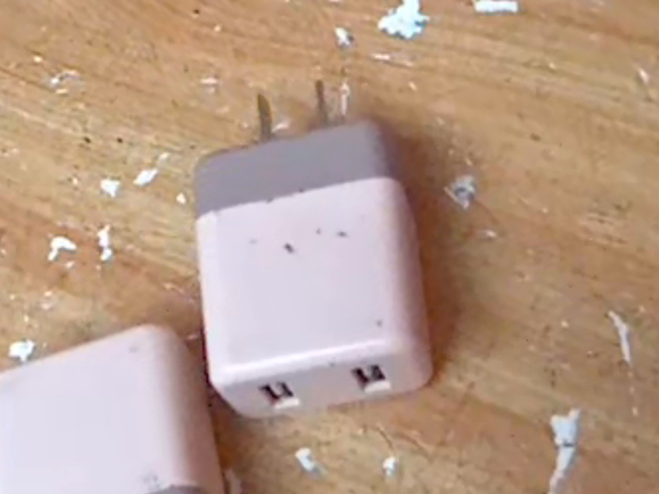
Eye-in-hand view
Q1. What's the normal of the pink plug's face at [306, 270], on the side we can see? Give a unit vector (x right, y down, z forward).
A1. (-0.21, -0.36, -0.91)

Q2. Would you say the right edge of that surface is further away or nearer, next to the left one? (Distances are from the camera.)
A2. nearer

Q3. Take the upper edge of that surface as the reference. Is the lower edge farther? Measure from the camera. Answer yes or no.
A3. no

